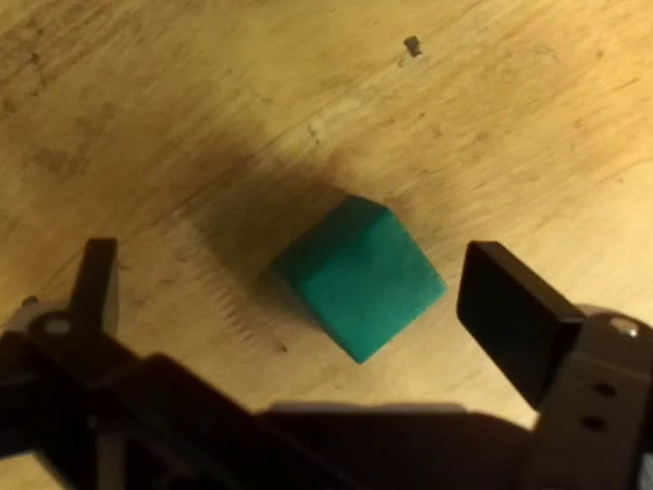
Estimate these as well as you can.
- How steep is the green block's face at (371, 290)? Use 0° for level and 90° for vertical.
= 2 degrees
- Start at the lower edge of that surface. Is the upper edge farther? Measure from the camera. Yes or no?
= No
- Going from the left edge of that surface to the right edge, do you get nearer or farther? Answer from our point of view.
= Farther
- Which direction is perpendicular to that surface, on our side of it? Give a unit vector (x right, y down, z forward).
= [0.34, 0.23, -0.91]
